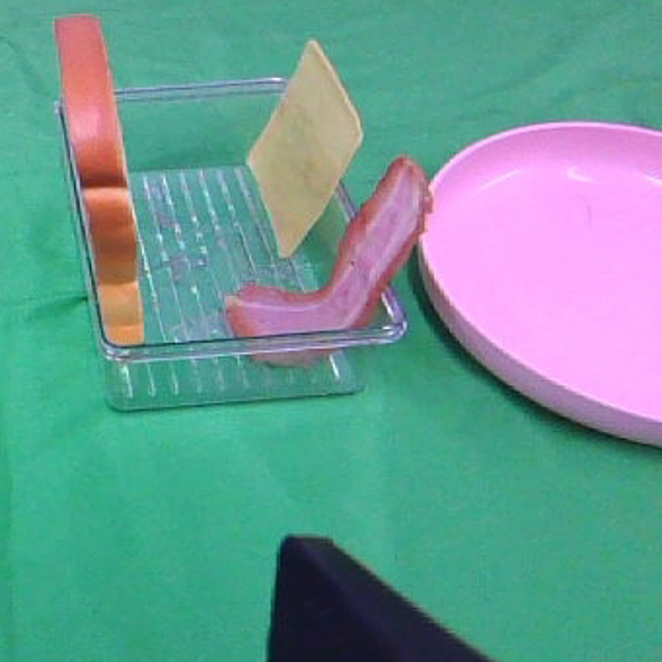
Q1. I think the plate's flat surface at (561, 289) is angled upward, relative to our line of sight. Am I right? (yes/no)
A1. Yes.

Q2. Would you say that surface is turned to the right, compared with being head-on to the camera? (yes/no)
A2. Yes.

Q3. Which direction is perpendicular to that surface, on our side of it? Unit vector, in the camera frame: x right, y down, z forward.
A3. [0.22, -0.66, -0.72]

